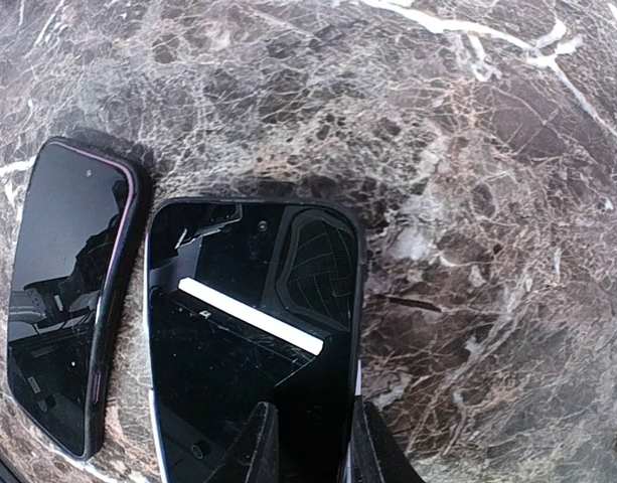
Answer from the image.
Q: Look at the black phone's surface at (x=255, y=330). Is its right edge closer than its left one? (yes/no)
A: Yes.
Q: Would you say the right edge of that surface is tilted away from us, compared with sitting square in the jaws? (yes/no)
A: No.
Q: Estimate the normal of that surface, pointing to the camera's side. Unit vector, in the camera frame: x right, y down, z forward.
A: (-0.23, -0.01, -0.97)
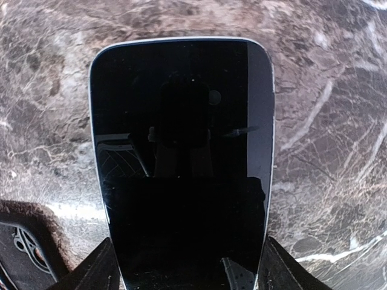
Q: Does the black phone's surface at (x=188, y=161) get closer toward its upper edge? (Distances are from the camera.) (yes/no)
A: Yes.
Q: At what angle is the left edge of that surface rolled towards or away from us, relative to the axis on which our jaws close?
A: Towards us by 1°.
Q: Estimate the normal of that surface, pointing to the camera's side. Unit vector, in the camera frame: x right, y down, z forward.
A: (0.04, 0.17, -0.98)
